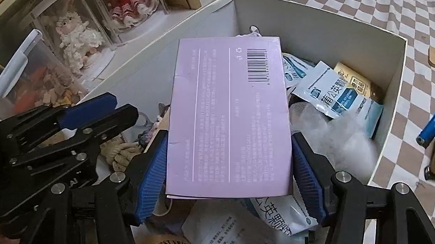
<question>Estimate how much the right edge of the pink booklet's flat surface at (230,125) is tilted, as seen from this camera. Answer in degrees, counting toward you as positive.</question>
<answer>2</answer>
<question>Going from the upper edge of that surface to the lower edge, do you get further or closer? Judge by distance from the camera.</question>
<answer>closer</answer>
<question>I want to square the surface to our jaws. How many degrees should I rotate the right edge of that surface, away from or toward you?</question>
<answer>turn it 3° away from me</answer>
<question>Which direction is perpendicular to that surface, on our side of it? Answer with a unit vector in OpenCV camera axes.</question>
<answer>(-0.10, -0.26, -0.96)</answer>
